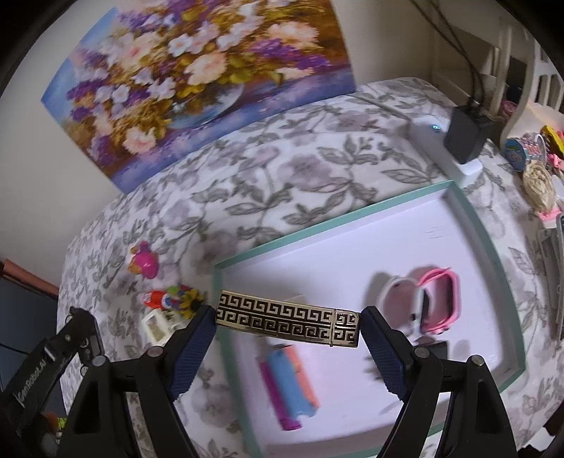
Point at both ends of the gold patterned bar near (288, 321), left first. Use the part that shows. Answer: (217, 305) and (359, 331)
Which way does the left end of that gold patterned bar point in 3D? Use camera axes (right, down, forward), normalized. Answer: [-0.98, -0.17, 0.10]
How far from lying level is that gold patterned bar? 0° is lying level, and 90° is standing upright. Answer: 17°
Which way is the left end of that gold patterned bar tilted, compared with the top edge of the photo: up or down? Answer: up
